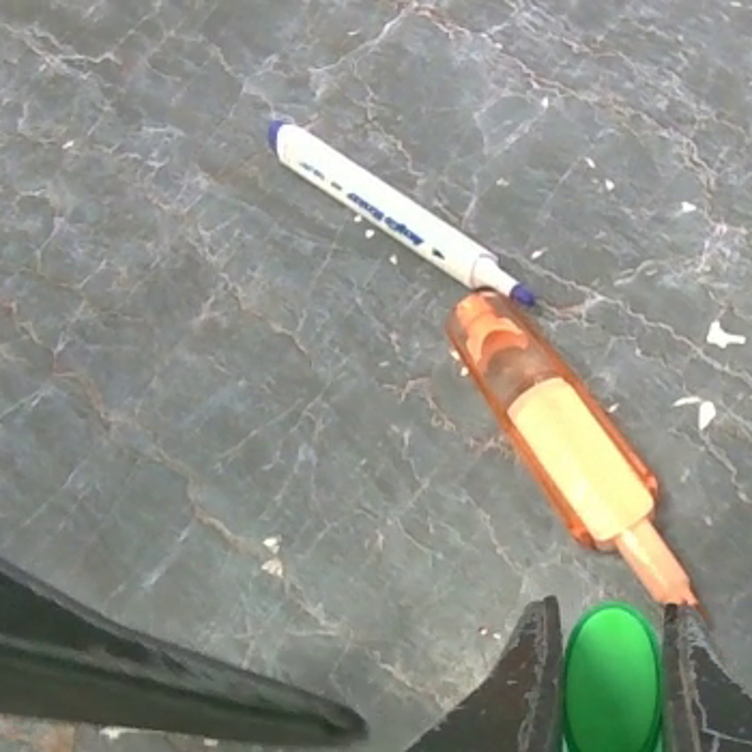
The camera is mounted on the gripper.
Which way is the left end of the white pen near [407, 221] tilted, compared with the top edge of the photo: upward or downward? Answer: upward
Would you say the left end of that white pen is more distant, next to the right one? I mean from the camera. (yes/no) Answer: yes
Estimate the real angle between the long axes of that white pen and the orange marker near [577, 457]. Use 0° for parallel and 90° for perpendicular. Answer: 20 degrees
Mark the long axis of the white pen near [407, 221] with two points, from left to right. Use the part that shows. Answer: [267, 129] and [533, 304]
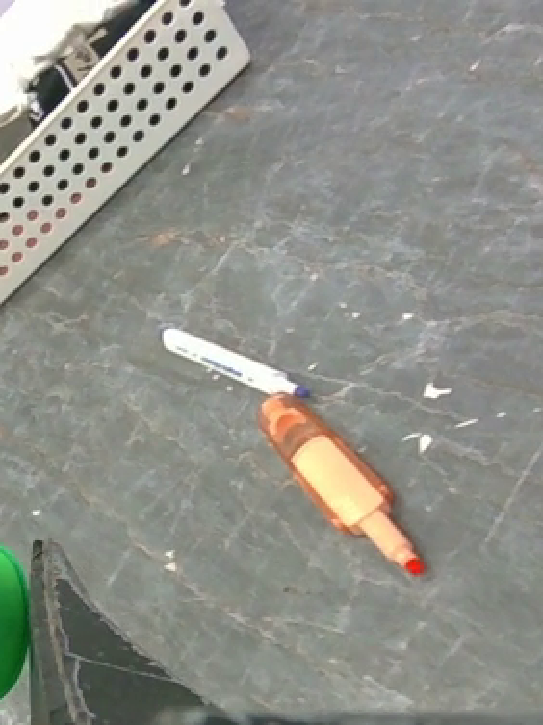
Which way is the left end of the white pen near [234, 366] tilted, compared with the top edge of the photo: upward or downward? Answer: upward
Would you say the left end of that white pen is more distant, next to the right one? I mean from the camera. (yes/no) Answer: yes
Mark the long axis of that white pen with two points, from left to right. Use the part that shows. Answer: [161, 336] and [309, 396]
